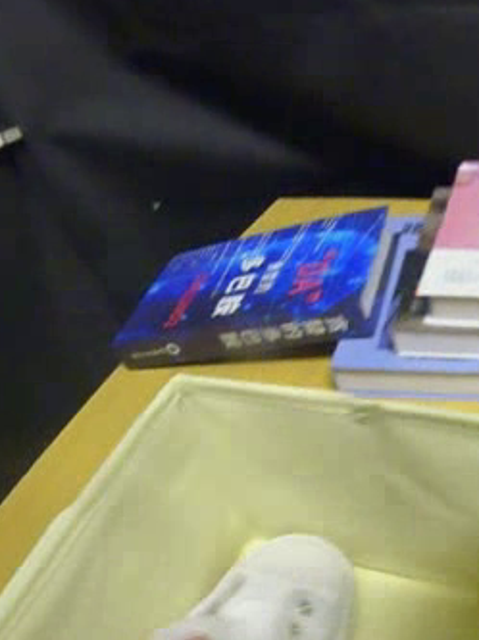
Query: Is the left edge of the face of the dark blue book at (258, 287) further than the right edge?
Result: yep
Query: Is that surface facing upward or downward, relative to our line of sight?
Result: up
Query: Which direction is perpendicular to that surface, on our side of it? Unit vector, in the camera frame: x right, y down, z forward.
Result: x=-0.46, y=-0.72, z=-0.52
